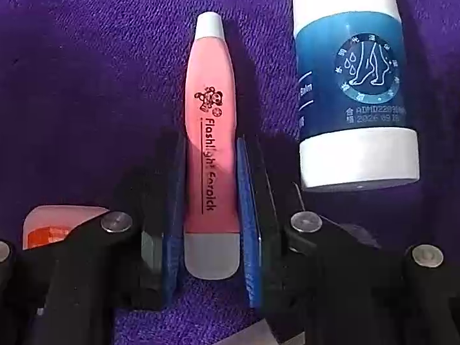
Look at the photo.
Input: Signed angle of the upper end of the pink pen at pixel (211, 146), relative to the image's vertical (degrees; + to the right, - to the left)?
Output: -1
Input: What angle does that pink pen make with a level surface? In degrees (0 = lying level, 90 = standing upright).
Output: 1 deg.
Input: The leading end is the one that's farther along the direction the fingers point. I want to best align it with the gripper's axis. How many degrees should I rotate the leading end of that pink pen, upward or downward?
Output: Turn it 49 deg down.
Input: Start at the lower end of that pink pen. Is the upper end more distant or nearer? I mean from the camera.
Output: More distant.
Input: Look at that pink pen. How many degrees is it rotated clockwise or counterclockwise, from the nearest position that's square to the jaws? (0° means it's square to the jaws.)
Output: 2 deg CCW.
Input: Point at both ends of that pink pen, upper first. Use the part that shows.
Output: (207, 12) and (214, 279)
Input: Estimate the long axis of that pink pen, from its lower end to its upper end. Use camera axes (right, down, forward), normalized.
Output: (-0.04, -0.99, 0.13)
